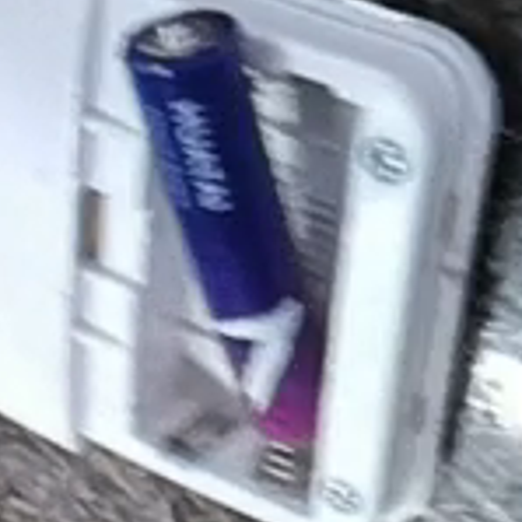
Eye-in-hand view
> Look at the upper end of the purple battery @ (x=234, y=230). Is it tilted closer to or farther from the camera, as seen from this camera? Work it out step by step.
Ends: upper (x=176, y=14); lower (x=306, y=443)
Axis, lower to upper (right, down, forward): (-0.25, -0.85, -0.46)
Result: Closer.
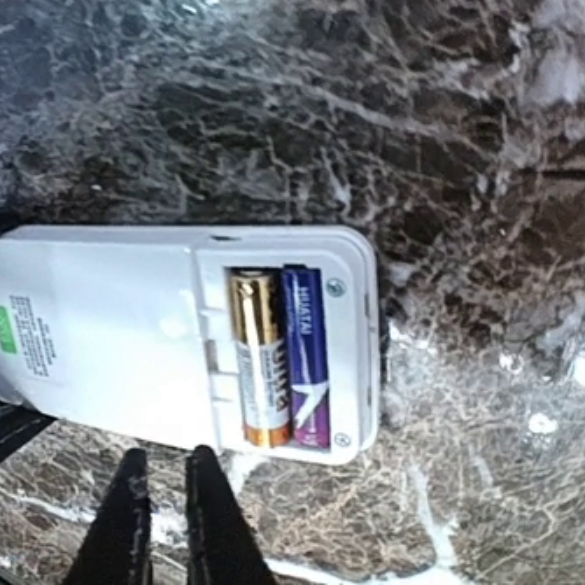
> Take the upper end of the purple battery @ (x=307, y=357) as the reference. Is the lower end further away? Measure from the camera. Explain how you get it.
Ends: lower (x=312, y=449); upper (x=300, y=265)
Axis, upper to lower (right, down, forward): (0.09, 0.94, 0.34)
Result: Yes.
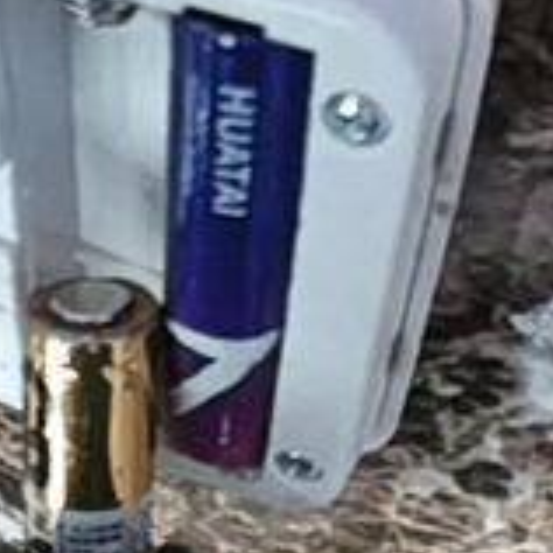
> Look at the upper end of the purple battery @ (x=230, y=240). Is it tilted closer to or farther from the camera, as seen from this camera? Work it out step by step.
Ends: upper (x=241, y=14); lower (x=215, y=467)
Axis, lower to upper (right, down, forward): (0.06, -0.69, -0.72)
Result: Closer.
